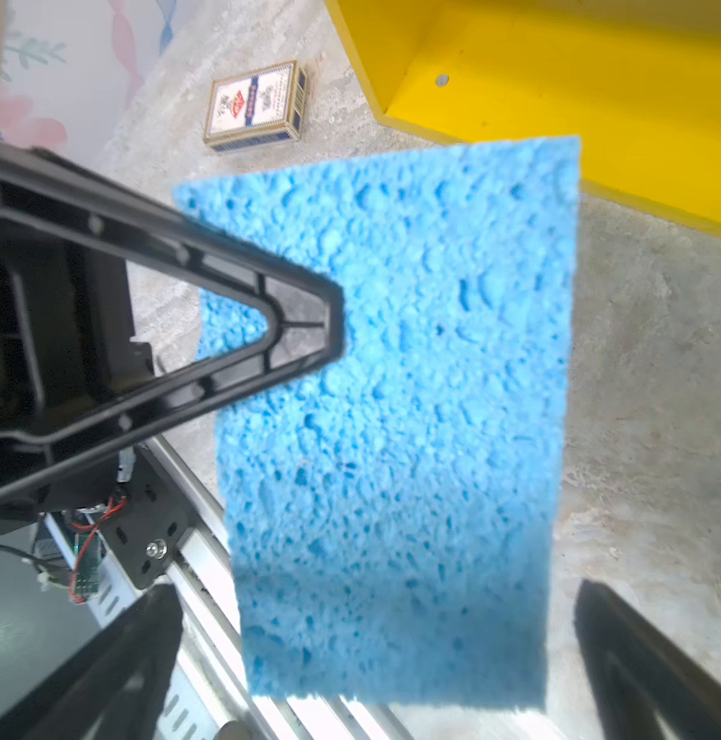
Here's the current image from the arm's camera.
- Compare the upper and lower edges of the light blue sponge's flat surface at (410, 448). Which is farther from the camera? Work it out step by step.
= Normal (right, down, forward): x=-0.14, y=0.22, z=-0.97
Result: The lower edge
